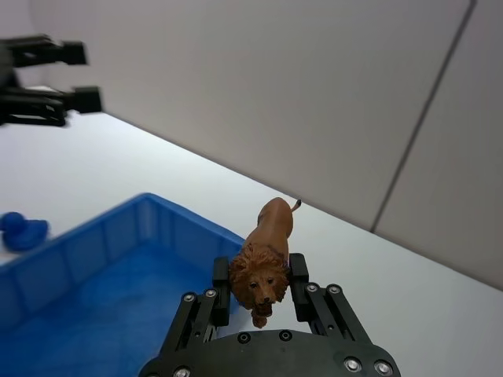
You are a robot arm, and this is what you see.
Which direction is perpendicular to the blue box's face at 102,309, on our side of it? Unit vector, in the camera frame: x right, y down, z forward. x=0.18, y=-0.82, z=-0.54
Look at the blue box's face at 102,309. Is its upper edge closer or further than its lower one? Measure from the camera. Further
